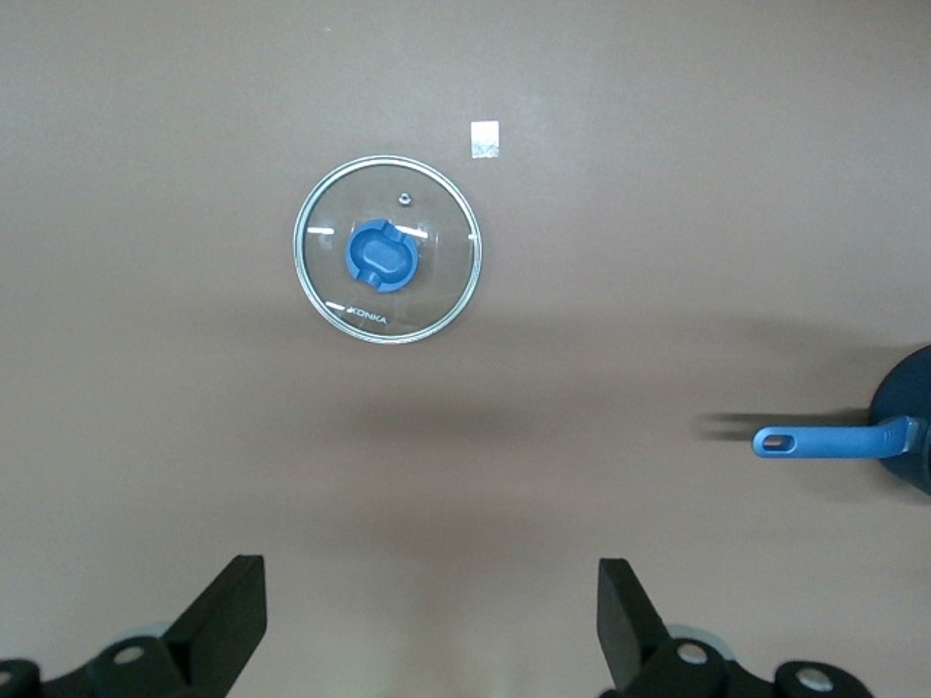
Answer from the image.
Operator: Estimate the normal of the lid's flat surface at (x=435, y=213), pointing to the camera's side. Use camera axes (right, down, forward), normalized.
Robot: (0.03, 0.24, -0.97)
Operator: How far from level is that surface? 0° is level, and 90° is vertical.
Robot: 0 deg.
